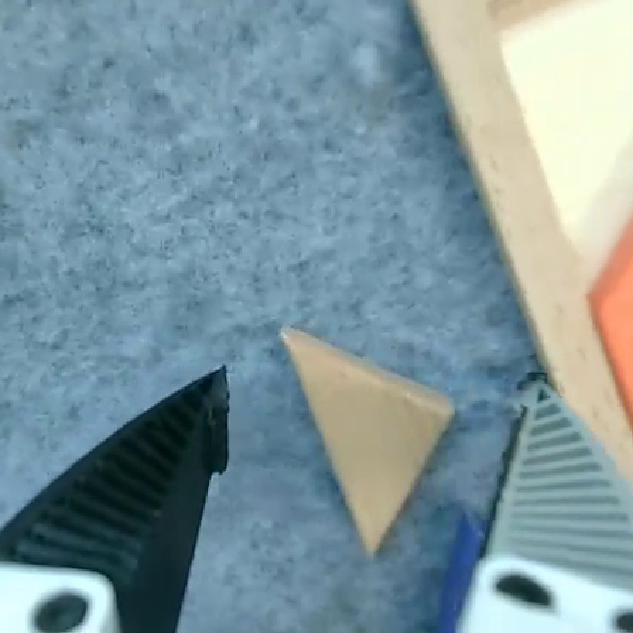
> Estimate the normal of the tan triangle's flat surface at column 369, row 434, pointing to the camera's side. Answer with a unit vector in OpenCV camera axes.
x=-0.05, y=0.25, z=-0.97
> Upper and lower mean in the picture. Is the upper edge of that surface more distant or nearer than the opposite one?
nearer
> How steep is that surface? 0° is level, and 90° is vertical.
2°
